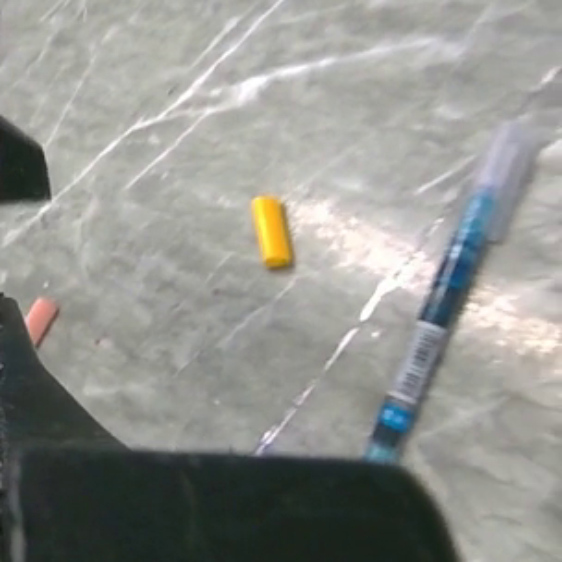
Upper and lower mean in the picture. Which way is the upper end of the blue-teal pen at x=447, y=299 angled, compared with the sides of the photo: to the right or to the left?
Right.
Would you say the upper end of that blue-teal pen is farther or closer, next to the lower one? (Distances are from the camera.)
Farther.
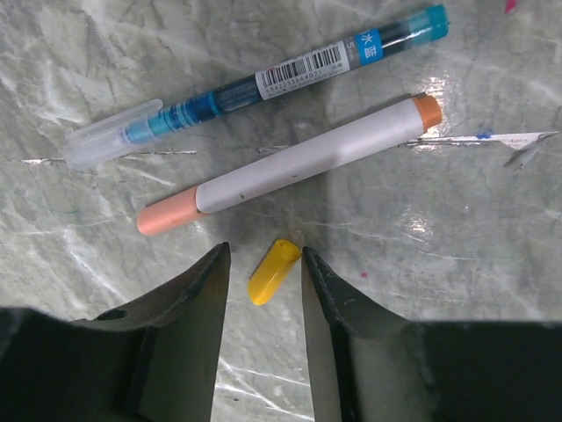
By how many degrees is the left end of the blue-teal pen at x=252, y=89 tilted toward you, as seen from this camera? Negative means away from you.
-17
